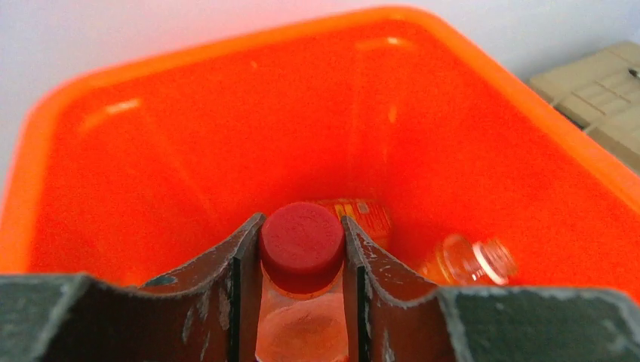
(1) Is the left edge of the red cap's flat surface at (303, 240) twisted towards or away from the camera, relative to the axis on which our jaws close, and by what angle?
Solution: towards the camera by 3°
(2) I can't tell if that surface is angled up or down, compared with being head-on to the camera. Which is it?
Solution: up
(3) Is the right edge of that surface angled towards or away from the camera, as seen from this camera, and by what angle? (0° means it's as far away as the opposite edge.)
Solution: away from the camera by 1°
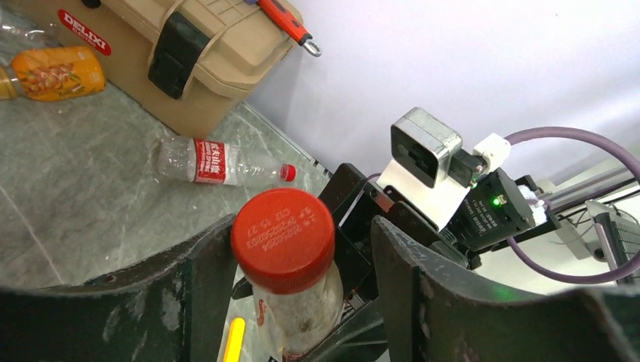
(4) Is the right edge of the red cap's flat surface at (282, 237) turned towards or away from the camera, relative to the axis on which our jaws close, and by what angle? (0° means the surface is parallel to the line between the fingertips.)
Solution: towards the camera by 1°
